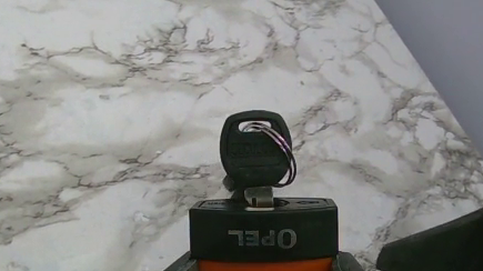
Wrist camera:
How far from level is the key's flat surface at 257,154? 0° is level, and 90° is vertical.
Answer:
43°
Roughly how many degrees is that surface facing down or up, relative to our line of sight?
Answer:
3° down
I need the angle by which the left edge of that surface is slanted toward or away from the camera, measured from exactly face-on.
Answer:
1° away from the camera
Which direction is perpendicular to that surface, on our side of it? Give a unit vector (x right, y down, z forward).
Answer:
[-0.05, 0.01, -1.00]
